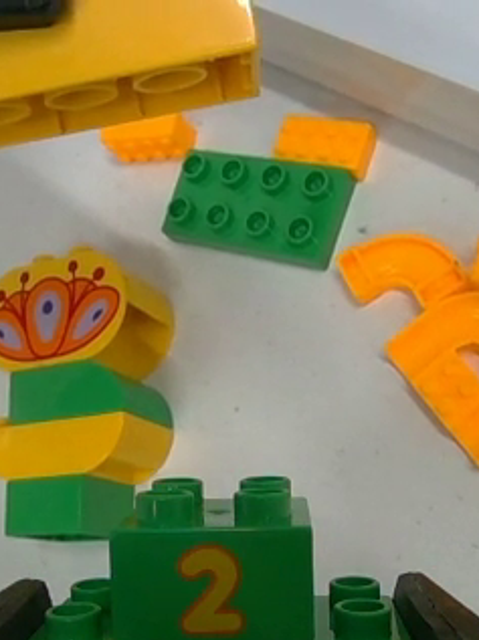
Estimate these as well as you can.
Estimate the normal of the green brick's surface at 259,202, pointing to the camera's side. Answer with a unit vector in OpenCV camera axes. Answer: [-0.43, -0.30, -0.85]
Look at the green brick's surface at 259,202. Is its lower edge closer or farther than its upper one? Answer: Closer.
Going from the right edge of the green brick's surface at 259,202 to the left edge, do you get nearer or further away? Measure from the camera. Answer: Further away.
